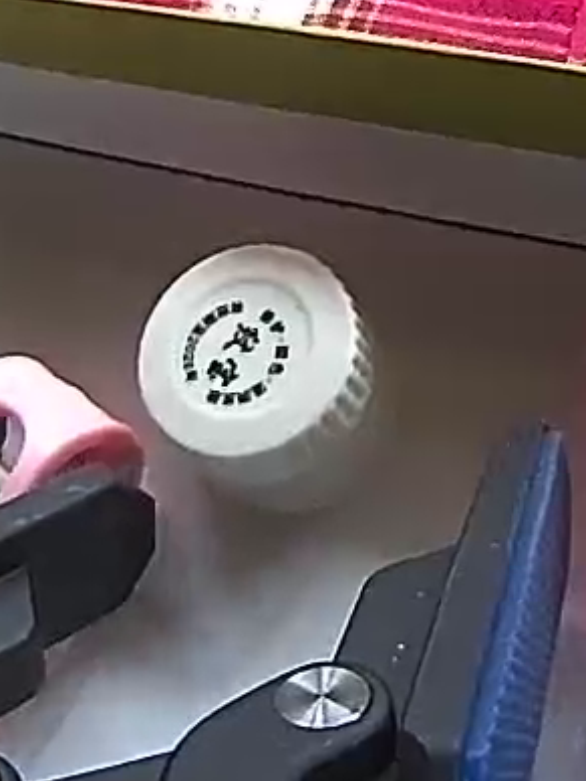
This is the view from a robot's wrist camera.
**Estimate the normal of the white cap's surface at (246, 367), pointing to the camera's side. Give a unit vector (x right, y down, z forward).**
x=-0.33, y=-0.38, z=-0.86

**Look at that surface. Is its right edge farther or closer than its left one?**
closer

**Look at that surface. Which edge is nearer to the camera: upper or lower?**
lower

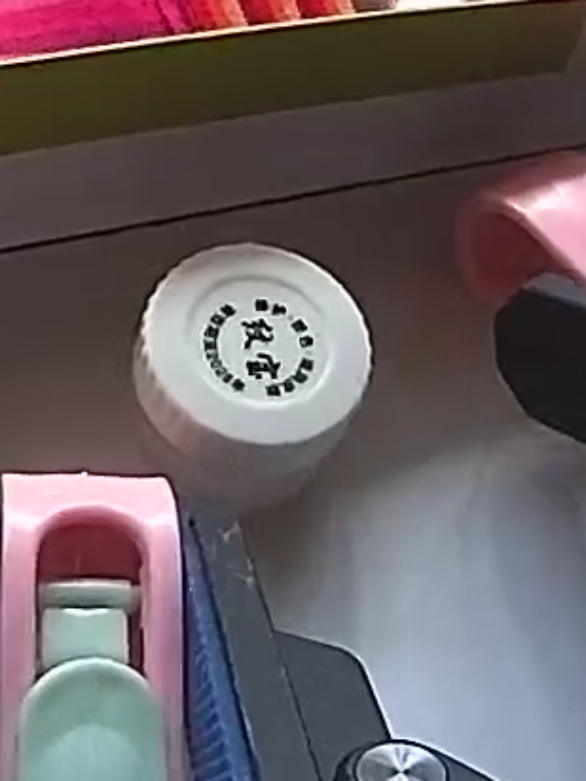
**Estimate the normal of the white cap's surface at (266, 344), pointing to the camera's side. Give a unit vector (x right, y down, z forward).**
x=0.25, y=-0.44, z=-0.86

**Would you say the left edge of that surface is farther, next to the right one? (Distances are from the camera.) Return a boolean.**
false

